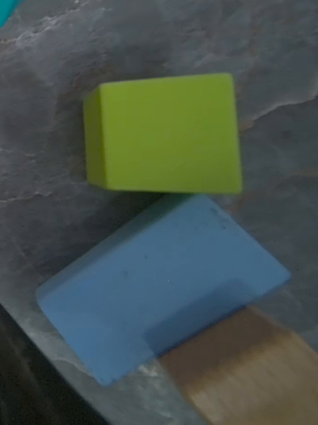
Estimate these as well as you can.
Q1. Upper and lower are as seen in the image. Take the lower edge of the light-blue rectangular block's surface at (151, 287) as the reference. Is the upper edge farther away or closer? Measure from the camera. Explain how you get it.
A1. Normal (right, down, forward): [0.29, 0.11, -0.95]
Result: closer

